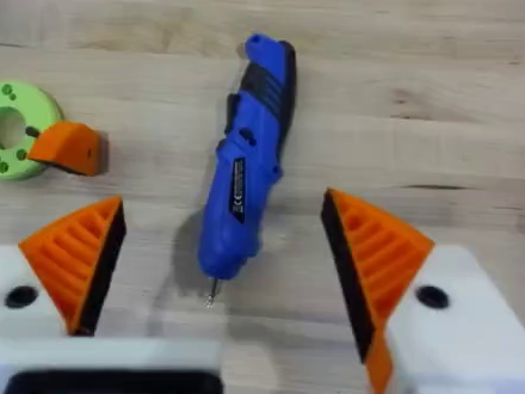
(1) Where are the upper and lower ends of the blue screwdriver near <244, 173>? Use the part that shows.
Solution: <281, 39> and <208, 305>
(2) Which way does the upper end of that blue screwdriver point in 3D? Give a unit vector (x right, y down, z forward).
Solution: x=0.25, y=-0.96, z=0.13
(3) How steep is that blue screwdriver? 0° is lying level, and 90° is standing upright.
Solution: 3°
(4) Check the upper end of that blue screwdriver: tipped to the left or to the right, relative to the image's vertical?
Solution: right
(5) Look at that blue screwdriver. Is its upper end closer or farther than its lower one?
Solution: farther
